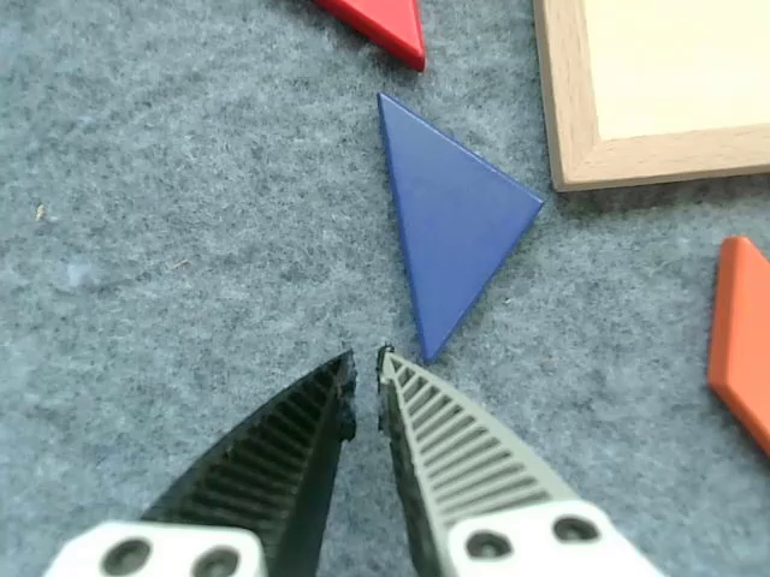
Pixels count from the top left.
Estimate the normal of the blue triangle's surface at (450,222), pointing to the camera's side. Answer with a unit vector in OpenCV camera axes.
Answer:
[-0.06, -0.04, -1.00]
